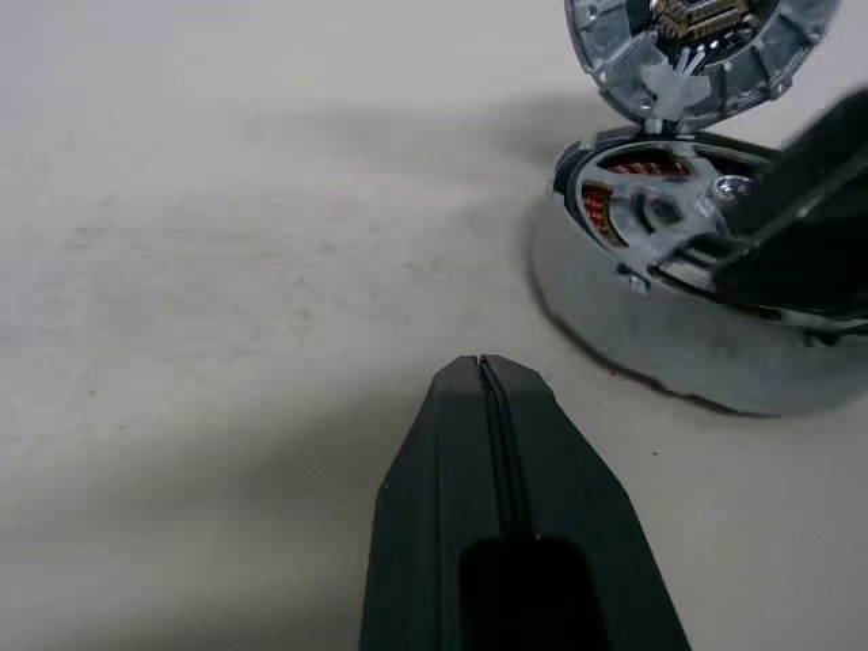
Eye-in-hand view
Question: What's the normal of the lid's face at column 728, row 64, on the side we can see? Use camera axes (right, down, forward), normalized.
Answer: [-0.32, 0.53, -0.78]

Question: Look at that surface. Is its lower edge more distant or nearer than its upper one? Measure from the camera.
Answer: more distant

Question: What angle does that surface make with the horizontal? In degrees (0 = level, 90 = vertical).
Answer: 82 deg

